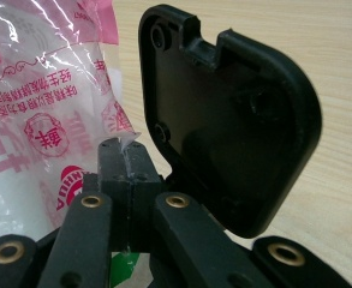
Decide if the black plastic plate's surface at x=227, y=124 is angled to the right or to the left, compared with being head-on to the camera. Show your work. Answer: Normal (right, down, forward): [-0.83, 0.40, -0.38]
Result: left
